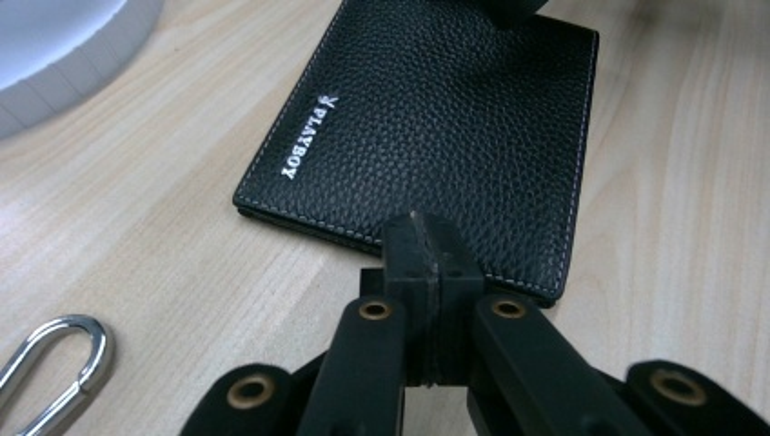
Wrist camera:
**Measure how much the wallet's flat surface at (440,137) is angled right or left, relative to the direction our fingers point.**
4 deg right

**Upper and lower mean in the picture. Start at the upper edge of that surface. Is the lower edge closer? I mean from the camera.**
yep

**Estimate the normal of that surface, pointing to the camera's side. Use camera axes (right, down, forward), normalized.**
(0.05, -0.43, -0.90)

